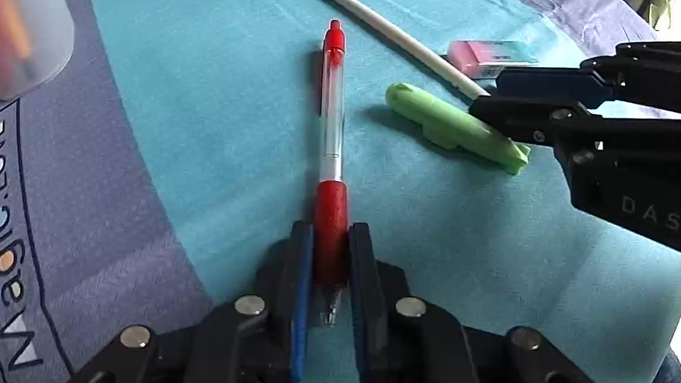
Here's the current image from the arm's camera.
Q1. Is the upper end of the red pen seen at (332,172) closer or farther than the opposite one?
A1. farther

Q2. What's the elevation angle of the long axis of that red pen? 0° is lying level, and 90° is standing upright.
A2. 4 degrees

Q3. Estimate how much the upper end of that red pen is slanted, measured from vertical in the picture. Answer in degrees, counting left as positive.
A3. 0

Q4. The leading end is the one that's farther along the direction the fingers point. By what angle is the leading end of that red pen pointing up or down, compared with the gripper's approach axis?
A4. up by 36 degrees

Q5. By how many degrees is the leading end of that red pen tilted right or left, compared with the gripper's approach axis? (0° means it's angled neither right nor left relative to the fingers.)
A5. 0 degrees

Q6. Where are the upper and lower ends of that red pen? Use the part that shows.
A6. (333,20) and (331,324)

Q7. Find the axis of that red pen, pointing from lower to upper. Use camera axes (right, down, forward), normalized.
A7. x=-0.01, y=-0.86, z=0.51

